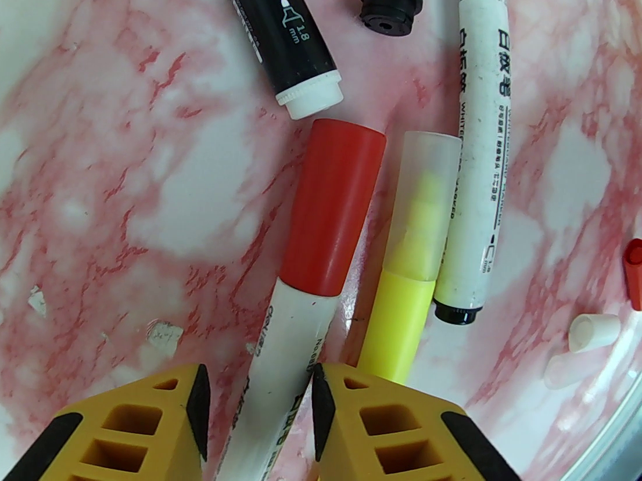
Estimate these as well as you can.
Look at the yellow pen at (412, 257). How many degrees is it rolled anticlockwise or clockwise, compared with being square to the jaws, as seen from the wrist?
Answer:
10° clockwise.
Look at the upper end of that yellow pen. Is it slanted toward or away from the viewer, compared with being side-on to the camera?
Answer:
Toward.
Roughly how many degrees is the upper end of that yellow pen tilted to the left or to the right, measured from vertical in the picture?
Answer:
12° right.
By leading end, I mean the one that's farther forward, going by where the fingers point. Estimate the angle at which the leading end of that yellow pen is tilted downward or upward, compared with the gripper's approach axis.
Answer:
66° up.
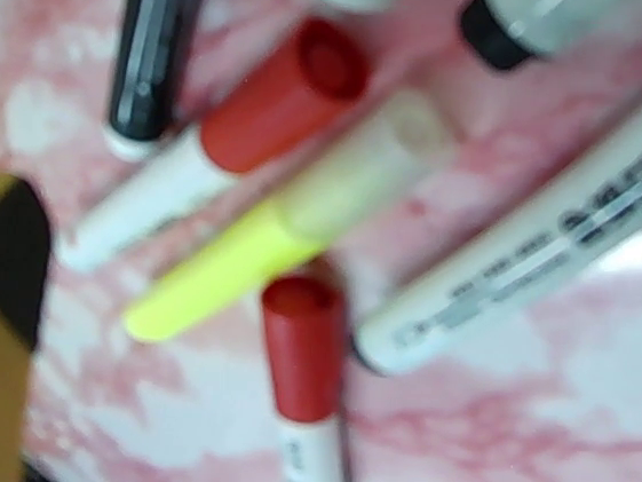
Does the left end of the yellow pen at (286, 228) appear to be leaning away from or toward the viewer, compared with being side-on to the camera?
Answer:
Away.
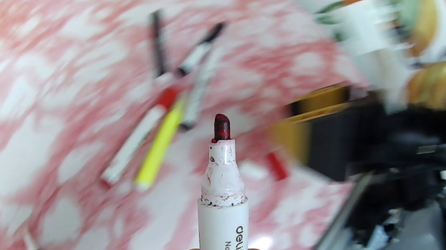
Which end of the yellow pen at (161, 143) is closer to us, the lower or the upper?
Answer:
Lower.
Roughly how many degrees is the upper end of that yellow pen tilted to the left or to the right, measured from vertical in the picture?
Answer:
25° right.
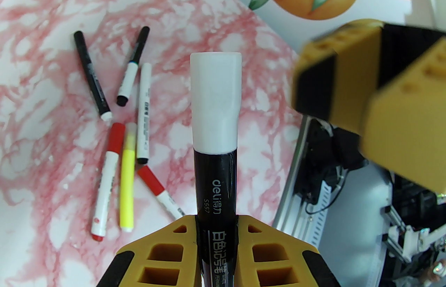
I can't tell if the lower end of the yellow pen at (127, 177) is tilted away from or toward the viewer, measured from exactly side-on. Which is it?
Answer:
Toward.
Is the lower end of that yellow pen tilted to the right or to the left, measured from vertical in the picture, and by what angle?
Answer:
3° left.
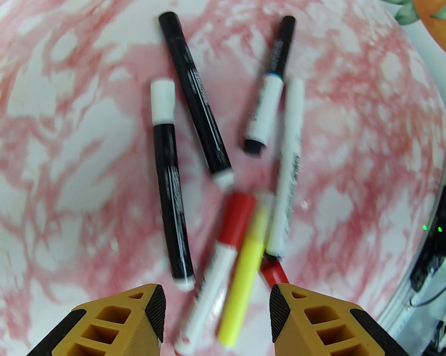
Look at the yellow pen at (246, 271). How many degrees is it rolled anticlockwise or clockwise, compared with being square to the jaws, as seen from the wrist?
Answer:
15° clockwise.
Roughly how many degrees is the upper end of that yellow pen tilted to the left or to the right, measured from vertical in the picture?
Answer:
15° right.
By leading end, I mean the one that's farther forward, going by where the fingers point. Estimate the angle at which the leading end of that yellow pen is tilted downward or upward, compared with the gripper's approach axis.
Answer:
59° up.
